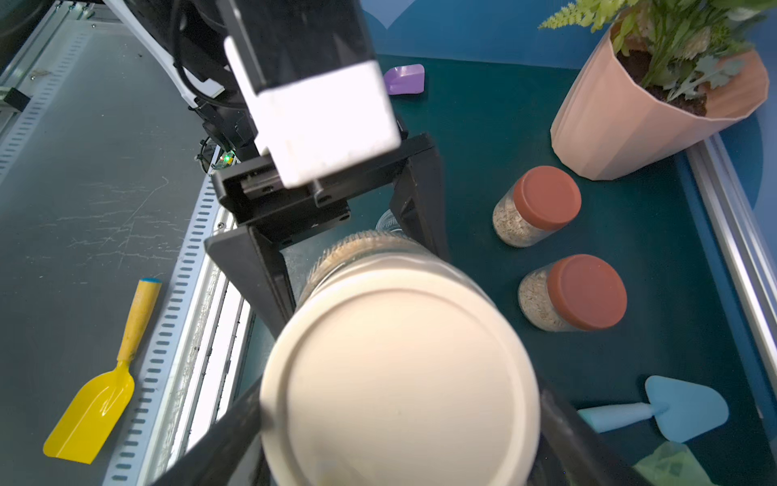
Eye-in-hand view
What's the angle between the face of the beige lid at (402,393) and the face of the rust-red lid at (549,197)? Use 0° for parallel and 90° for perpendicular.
19 degrees
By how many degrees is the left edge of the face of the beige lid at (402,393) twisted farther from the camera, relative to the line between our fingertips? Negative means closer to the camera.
2
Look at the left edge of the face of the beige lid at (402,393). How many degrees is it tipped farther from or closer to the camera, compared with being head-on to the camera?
0 degrees
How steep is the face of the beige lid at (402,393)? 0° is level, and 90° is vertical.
24 degrees
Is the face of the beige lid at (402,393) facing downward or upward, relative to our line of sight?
Down
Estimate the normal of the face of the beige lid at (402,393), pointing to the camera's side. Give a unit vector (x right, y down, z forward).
(-0.04, 0.09, -1.00)
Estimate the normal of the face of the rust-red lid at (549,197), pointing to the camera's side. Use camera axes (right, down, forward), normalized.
(0.02, -0.23, -0.97)
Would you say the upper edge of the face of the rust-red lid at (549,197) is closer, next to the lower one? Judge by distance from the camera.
No
